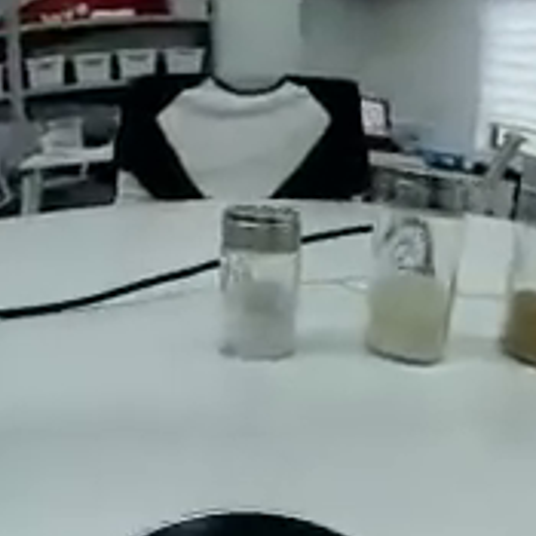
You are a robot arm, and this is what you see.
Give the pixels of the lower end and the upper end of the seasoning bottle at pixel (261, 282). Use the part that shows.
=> (261, 360) and (261, 205)
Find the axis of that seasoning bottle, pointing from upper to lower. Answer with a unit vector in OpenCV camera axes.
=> (-0.01, 0.99, 0.11)
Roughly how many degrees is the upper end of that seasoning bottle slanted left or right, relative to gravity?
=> 1° right
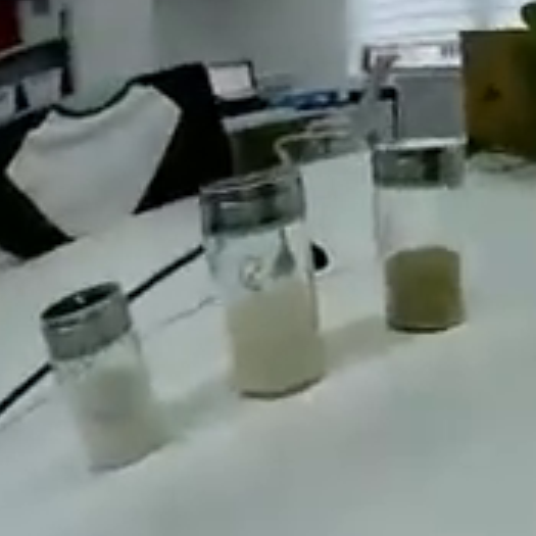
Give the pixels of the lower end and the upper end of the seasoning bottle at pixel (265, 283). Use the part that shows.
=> (285, 393) and (248, 174)
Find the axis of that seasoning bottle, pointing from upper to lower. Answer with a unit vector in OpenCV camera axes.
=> (0.18, 0.94, 0.29)
